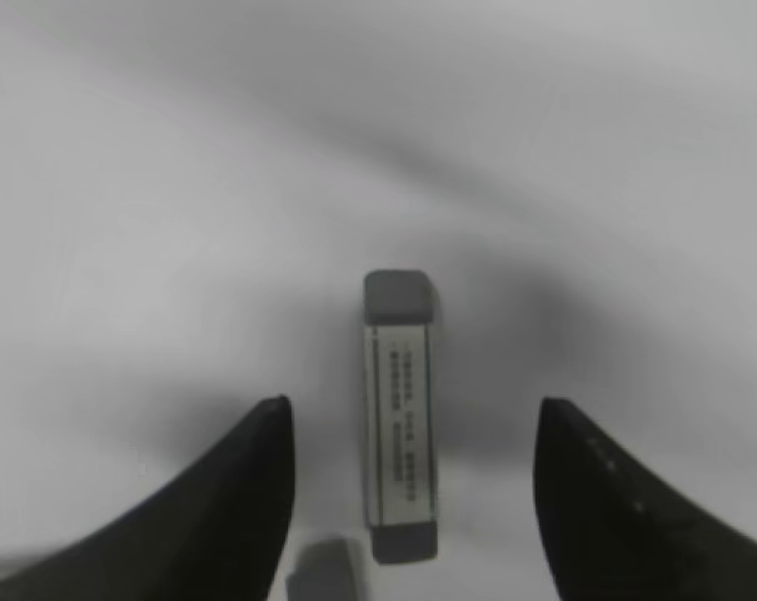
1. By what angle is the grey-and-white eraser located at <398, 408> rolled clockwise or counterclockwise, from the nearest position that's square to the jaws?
2° counterclockwise
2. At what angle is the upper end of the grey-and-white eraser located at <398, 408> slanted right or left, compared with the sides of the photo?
1° left
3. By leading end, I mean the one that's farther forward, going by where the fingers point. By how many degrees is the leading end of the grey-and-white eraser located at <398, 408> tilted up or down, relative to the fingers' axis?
69° up
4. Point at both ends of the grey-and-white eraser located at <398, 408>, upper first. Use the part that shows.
<396, 270> and <401, 562>
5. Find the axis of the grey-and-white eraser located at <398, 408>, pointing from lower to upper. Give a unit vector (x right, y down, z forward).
x=-0.02, y=-1.00, z=-0.04
